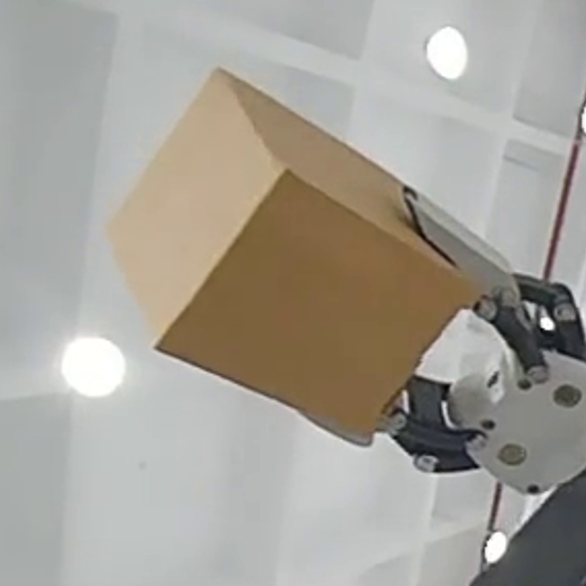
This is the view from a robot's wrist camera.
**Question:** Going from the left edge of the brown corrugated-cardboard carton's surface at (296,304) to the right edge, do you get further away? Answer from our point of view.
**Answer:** yes

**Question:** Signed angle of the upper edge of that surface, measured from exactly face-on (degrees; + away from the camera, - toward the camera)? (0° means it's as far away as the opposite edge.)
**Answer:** -31

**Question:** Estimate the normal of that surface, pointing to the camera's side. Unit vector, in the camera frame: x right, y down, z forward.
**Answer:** (0.25, 0.49, -0.84)

